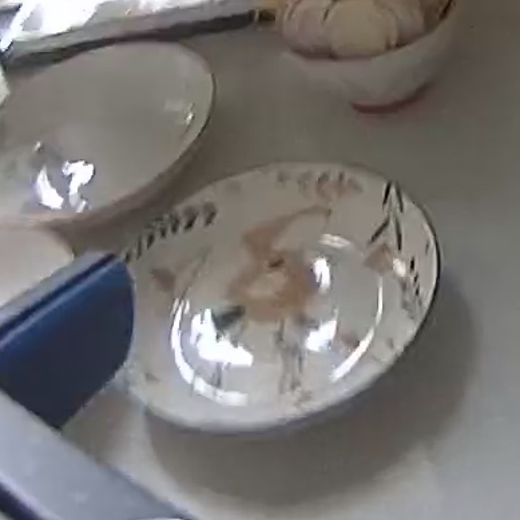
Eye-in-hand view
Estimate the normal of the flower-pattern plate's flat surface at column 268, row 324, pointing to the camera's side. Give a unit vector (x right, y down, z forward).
(-0.29, -0.67, -0.68)

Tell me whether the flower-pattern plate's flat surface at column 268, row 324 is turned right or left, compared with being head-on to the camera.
Left

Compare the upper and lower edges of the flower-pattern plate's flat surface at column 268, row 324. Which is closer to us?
The lower edge

